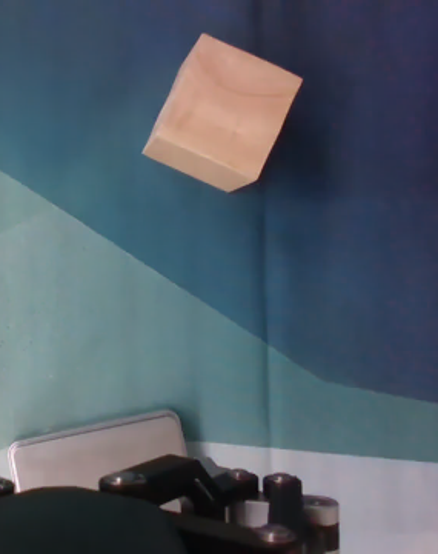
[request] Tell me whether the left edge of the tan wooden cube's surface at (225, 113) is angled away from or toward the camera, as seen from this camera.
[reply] Toward
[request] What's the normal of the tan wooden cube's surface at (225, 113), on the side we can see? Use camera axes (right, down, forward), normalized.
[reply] (0.20, 0.01, -0.98)
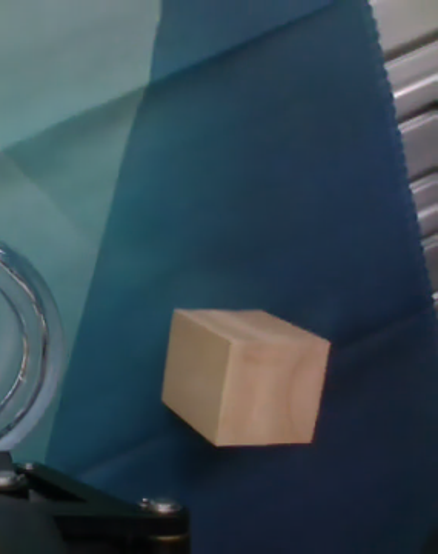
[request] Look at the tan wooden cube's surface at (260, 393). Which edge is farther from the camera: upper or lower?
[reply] Lower
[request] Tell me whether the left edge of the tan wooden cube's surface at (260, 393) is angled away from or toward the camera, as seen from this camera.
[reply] Toward
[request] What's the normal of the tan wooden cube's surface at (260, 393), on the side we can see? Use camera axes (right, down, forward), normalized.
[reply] (0.51, 0.20, -0.84)
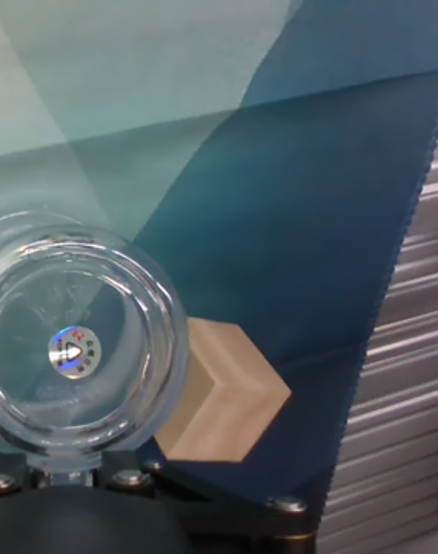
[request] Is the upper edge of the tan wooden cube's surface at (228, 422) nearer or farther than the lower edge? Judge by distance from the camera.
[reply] Nearer
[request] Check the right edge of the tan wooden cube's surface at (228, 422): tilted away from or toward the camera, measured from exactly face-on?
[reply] Away
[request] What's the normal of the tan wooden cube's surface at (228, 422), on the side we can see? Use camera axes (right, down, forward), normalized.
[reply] (0.48, 0.56, -0.67)
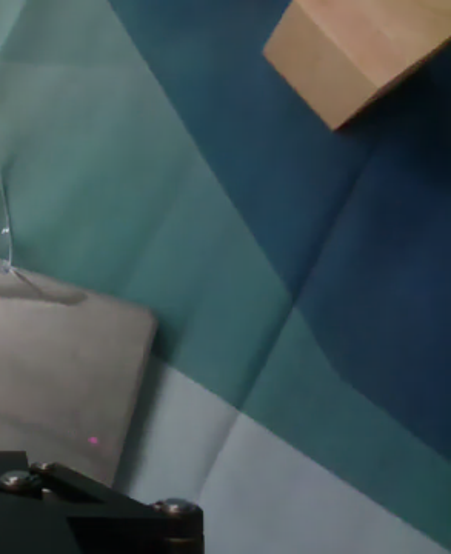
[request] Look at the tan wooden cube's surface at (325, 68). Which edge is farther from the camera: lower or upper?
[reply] Lower
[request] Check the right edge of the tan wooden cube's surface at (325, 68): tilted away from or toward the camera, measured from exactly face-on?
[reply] Toward
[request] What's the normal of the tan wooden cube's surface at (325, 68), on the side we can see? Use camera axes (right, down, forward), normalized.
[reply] (-0.78, 0.59, -0.22)
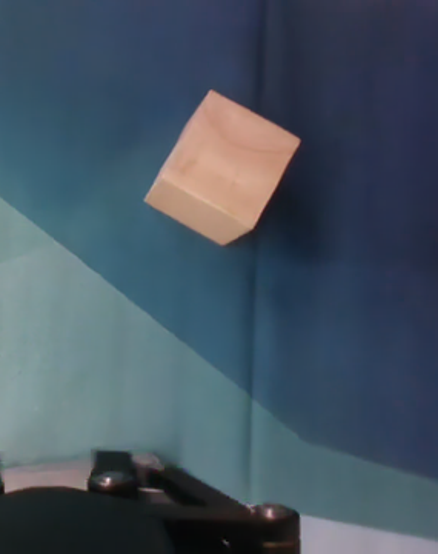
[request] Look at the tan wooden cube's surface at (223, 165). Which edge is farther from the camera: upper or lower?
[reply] Upper
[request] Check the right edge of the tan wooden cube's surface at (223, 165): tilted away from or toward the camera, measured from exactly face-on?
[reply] Away
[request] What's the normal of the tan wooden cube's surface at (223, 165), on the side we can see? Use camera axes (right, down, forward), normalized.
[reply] (0.24, -0.12, -0.96)
